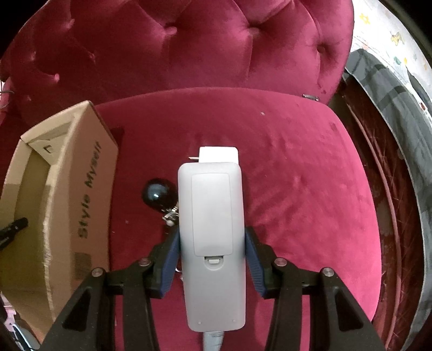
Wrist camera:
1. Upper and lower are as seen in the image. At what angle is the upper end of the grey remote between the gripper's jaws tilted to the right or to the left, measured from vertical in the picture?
3 degrees left
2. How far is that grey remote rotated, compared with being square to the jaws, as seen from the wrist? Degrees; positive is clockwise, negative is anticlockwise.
-3
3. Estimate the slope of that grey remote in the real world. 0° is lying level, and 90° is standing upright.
12 degrees
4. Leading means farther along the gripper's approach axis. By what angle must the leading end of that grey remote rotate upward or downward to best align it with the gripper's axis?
Turn it 66 degrees down
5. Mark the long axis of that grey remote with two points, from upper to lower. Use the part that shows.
(x=208, y=146) and (x=217, y=350)
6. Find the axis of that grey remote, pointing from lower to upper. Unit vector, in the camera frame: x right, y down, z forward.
(-0.05, -0.97, 0.23)
